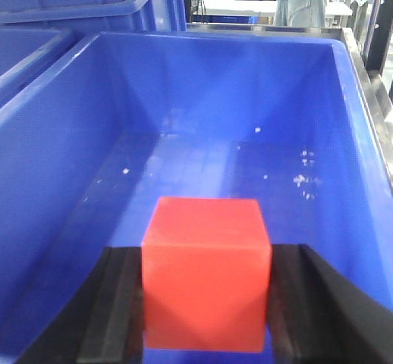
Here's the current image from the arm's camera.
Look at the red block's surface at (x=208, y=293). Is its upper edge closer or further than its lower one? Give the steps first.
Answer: Normal (right, down, forward): x=-0.01, y=0.36, z=-0.93
Result: closer
